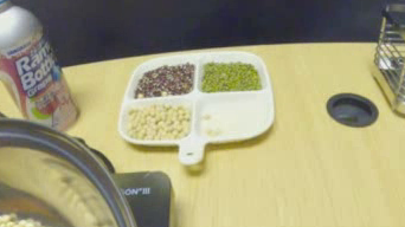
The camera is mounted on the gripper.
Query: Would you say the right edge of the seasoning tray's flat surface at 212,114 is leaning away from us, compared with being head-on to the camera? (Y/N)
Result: N
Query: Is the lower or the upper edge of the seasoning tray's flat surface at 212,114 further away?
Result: the upper edge
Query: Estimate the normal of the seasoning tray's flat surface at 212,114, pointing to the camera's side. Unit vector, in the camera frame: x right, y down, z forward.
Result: x=-0.17, y=-0.73, z=-0.66
